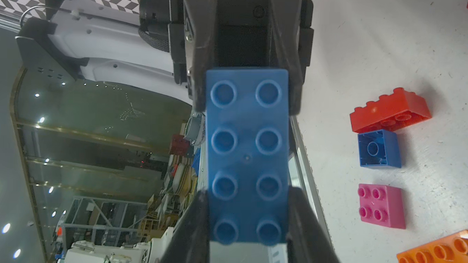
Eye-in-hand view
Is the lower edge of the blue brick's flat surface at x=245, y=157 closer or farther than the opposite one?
farther
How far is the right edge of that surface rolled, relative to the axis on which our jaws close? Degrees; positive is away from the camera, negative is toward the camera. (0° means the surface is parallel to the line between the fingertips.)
-4
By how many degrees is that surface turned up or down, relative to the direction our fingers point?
31° up
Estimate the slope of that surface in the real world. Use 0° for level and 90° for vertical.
67°
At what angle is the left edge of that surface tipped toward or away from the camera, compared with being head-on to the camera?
1° away
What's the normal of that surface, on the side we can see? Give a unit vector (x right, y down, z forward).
x=-0.07, y=0.19, z=-0.98
